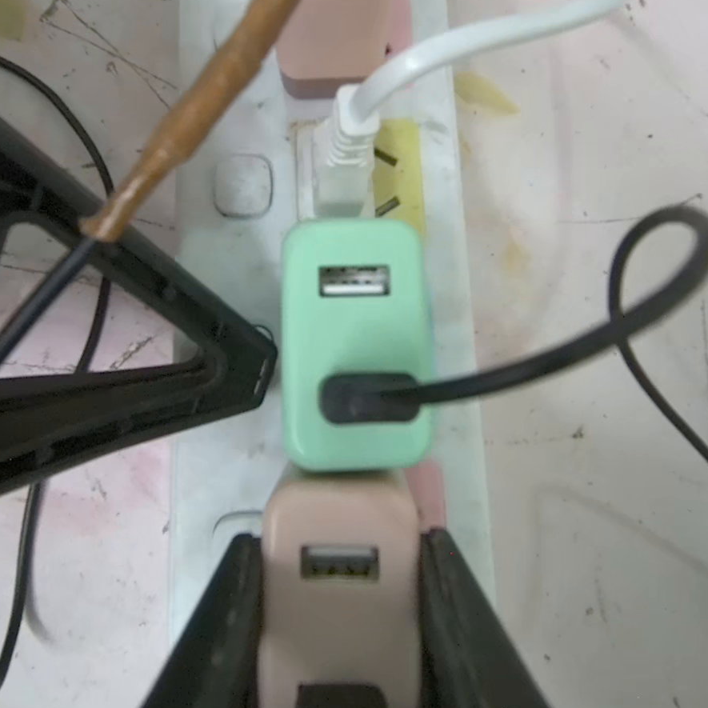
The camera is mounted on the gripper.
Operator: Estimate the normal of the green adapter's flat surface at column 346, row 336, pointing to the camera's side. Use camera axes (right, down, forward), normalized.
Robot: [0.00, -0.06, -1.00]
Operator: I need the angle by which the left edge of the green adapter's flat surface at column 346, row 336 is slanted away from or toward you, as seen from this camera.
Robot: away by 1 degree
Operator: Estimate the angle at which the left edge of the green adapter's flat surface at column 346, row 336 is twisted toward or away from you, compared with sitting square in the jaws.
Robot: away by 2 degrees
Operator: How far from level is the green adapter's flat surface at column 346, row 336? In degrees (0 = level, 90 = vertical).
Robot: 5 degrees
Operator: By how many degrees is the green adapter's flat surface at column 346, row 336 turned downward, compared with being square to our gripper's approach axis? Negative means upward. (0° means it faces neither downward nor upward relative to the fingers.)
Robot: -39
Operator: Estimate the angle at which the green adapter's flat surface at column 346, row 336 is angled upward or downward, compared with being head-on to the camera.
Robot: up by 5 degrees
